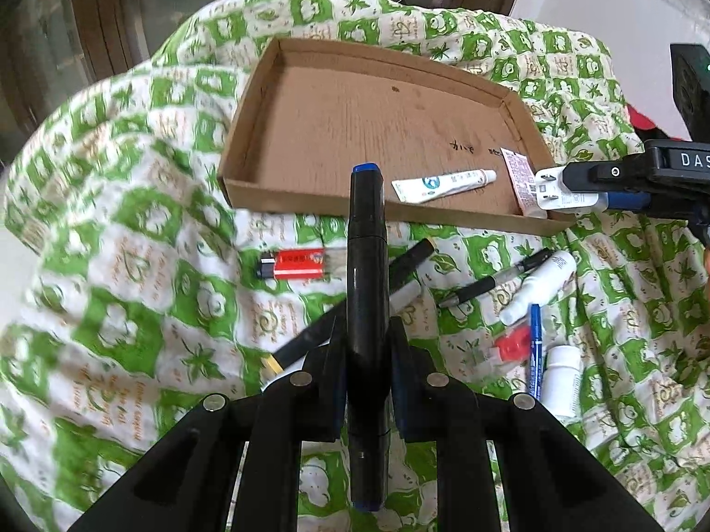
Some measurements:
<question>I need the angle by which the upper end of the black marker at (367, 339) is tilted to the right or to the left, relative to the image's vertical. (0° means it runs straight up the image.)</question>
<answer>0 degrees</answer>
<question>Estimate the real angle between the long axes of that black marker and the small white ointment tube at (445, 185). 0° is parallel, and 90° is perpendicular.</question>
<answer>71 degrees</answer>
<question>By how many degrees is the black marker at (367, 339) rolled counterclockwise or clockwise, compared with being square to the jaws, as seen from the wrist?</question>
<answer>CCW by 1 degree</answer>
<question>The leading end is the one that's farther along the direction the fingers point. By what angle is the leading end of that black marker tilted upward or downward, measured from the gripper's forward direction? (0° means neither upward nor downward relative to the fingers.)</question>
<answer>up by 55 degrees</answer>
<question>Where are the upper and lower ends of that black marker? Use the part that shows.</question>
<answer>(366, 163) and (368, 511)</answer>
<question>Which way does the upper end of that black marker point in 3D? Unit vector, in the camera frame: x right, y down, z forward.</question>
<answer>(0.01, -0.96, 0.27)</answer>
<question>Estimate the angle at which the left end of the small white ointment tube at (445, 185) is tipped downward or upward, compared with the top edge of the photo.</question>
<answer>down by 12 degrees</answer>
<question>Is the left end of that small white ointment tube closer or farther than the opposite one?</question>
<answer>closer</answer>
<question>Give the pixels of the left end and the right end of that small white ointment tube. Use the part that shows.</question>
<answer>(394, 196) and (496, 175)</answer>
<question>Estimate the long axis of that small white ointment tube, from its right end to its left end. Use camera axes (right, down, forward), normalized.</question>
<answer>(-0.94, 0.28, -0.18)</answer>
